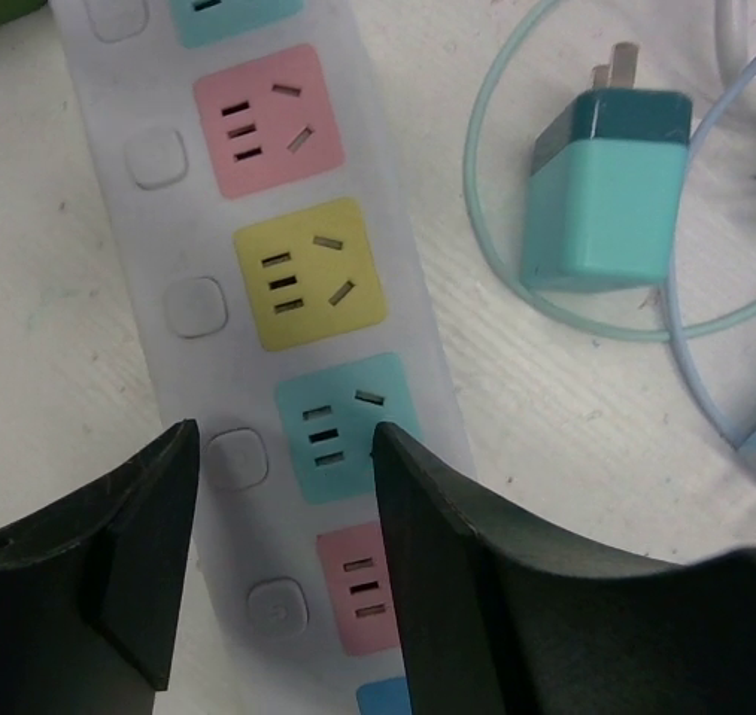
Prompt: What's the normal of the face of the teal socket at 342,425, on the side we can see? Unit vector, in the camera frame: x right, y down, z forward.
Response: x=0.06, y=-0.03, z=-1.00

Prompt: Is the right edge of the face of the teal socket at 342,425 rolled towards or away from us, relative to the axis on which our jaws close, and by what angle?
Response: 5 deg towards

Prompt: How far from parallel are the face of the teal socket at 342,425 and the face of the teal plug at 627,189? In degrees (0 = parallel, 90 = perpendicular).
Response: 6 deg

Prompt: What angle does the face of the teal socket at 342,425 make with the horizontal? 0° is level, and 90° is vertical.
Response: 3 deg

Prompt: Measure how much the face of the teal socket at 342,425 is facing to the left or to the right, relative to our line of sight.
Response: 0 deg

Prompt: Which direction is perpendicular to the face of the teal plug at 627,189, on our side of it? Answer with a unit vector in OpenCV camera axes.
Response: x=0.02, y=0.07, z=-1.00

